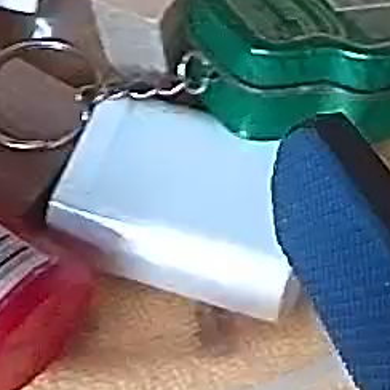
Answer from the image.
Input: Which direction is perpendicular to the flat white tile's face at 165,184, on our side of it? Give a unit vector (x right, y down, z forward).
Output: [-0.03, -0.44, -0.90]
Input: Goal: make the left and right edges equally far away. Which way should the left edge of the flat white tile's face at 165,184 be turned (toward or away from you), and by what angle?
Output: turn it toward me by 3°
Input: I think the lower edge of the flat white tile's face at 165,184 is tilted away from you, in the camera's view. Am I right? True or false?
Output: false
